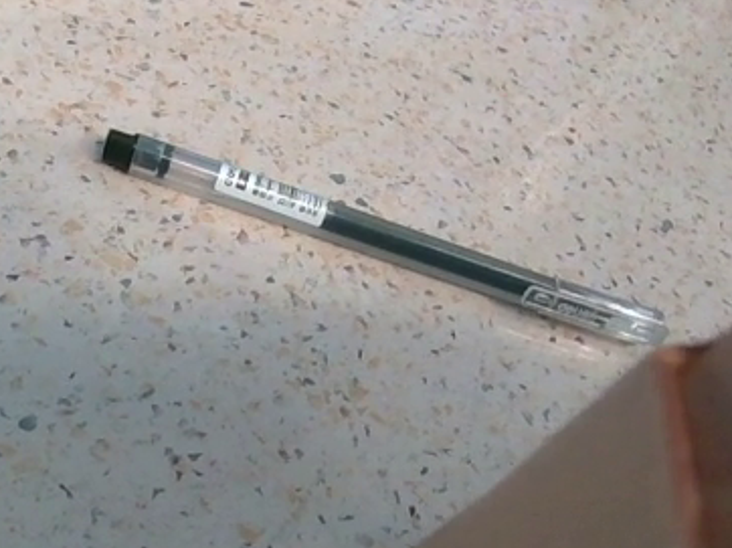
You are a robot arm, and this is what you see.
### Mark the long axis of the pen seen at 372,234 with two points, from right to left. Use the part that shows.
664,337 and 105,142

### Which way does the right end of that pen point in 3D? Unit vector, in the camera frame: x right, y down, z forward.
x=0.89, y=0.32, z=0.31

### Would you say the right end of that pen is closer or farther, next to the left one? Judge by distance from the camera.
Farther.

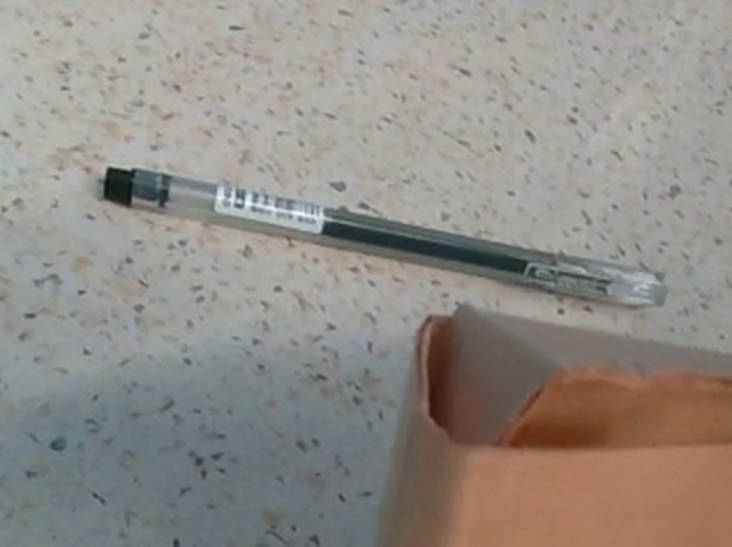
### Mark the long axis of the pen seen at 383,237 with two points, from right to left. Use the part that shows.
665,297 and 102,179

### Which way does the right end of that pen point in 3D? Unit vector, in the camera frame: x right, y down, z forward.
x=0.96, y=0.20, z=0.18

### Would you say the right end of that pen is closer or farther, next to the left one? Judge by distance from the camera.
Farther.

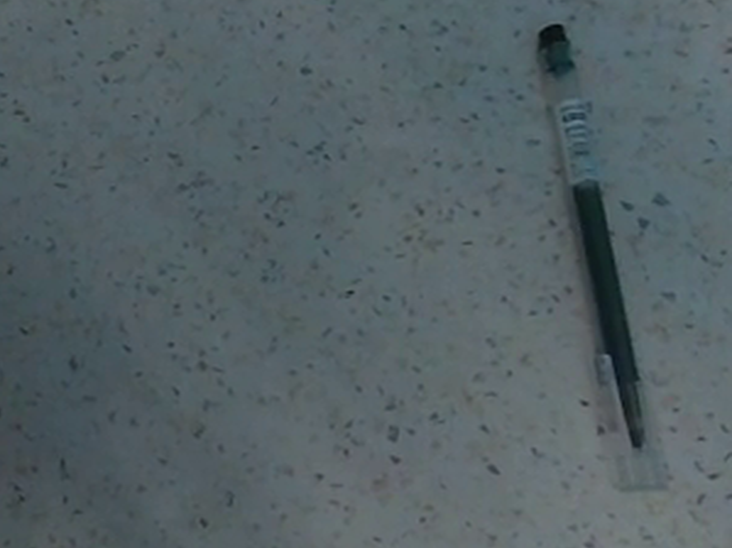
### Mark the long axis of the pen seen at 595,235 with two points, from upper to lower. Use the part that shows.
552,24 and 637,449

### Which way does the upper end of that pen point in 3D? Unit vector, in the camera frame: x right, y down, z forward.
x=-0.12, y=-0.96, z=0.27

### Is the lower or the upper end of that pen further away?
Upper.

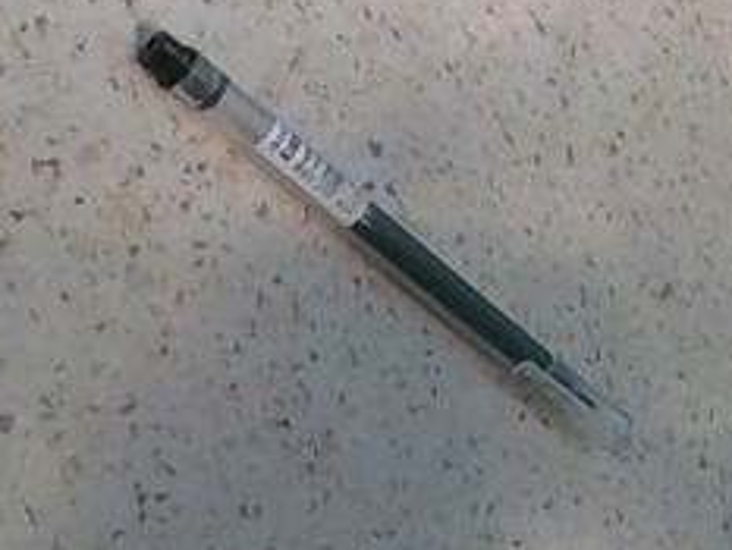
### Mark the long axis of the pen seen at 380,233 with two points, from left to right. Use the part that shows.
140,29 and 627,446

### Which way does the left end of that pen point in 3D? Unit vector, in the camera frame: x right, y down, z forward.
x=-0.63, y=-0.53, z=-0.56

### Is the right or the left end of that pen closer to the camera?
Left.

